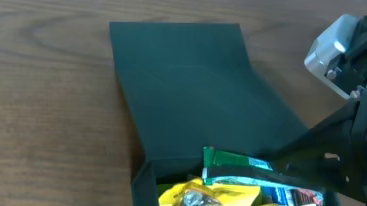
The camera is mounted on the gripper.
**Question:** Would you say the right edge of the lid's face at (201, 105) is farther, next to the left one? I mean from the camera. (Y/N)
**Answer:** Y

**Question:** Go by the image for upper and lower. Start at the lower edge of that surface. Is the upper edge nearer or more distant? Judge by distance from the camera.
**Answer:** more distant

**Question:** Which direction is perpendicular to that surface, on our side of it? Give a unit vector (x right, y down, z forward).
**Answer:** x=0.22, y=-0.82, z=-0.53

